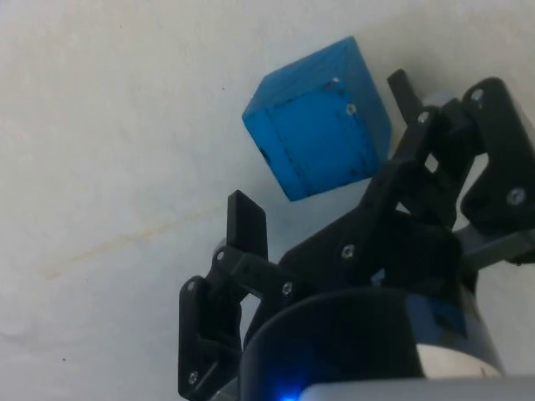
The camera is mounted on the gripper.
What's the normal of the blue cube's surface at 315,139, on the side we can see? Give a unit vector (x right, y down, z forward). x=-0.25, y=0.58, z=-0.78
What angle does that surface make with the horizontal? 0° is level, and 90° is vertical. 1°
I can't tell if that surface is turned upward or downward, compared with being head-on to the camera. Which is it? downward
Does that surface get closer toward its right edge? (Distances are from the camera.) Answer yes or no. yes
